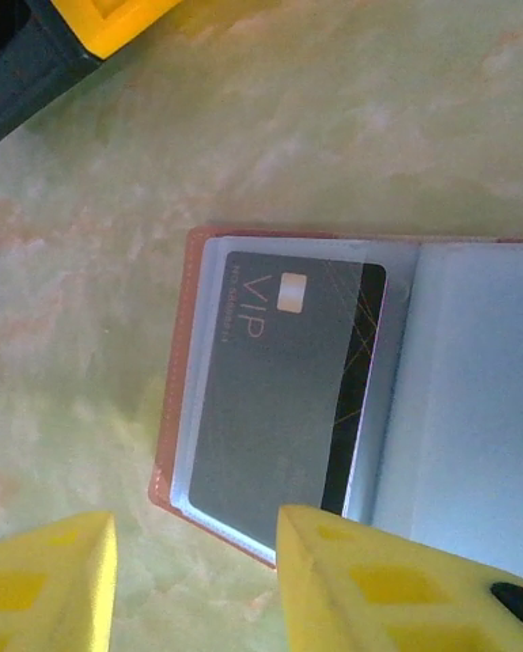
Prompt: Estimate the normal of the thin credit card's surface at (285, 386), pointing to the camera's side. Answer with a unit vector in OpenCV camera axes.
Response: [-0.60, -0.05, -0.80]

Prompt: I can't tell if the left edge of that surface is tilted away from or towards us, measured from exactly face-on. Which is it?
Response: away

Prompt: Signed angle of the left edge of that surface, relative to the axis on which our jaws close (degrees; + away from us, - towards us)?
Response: 44

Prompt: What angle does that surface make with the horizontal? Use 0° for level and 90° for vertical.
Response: 1 degree

